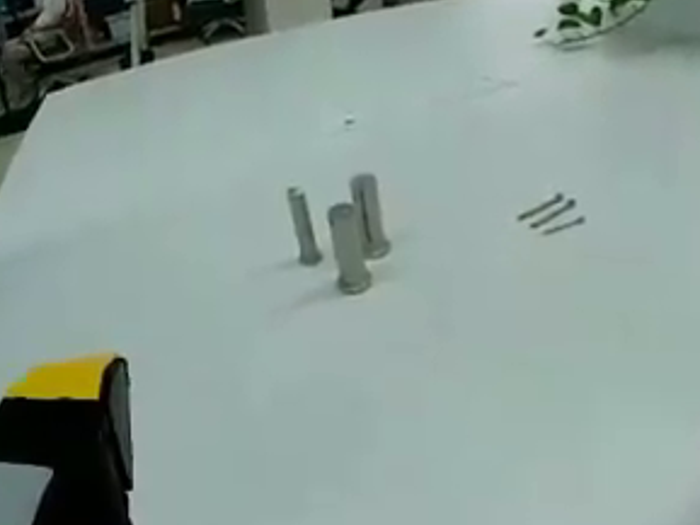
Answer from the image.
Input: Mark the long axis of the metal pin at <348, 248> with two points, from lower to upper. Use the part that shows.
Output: <356, 294> and <340, 203>
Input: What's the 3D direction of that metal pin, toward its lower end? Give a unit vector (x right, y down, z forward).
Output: x=0.13, y=0.78, z=0.61
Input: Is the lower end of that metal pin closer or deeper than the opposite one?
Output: deeper
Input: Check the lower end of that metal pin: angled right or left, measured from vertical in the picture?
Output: right
